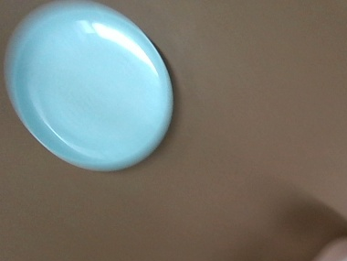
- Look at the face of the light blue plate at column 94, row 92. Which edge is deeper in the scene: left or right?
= left
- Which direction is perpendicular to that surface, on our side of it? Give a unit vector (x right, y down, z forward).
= x=-0.24, y=0.01, z=-0.97
